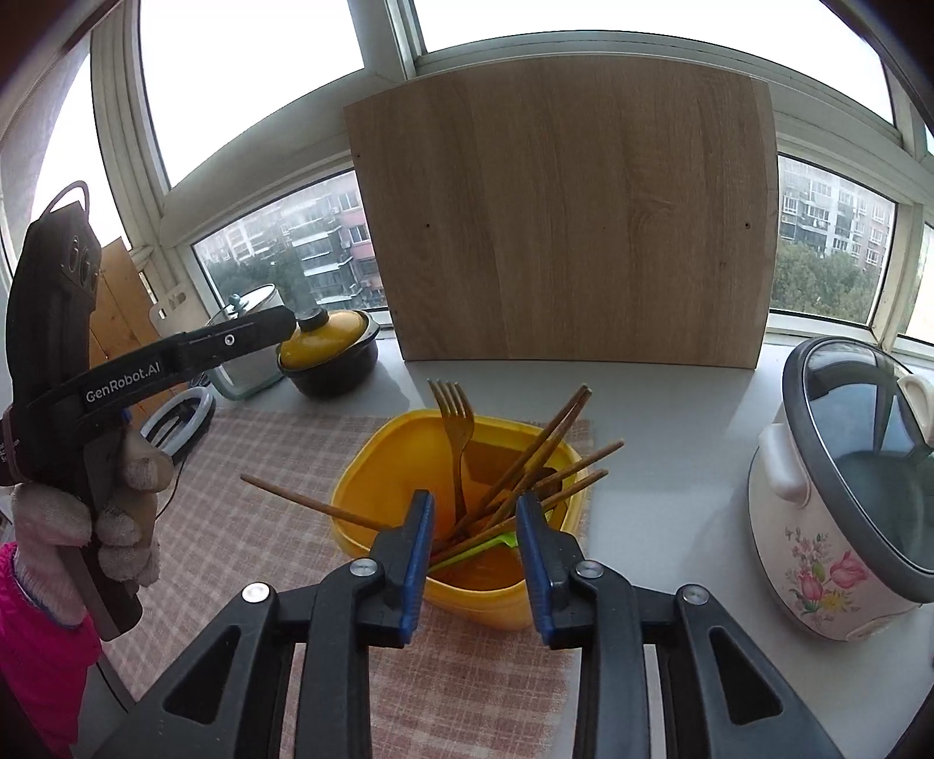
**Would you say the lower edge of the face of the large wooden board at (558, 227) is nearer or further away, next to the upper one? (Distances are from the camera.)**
further away

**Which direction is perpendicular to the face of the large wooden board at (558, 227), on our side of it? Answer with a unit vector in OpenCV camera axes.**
(-0.27, 0.54, -0.79)

